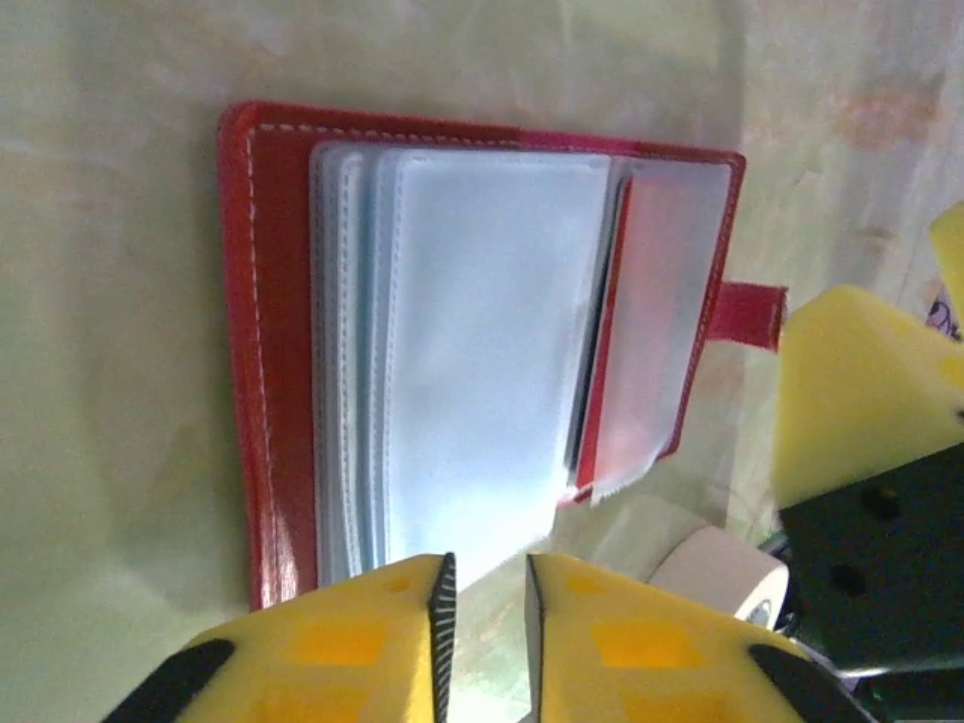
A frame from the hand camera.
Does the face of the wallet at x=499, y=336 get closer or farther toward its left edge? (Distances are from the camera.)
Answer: Closer
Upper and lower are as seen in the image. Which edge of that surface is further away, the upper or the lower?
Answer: Lower
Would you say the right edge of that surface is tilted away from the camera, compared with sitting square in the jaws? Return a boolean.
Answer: True
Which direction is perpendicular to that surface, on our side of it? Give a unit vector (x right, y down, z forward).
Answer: x=0.72, y=0.30, z=-0.62
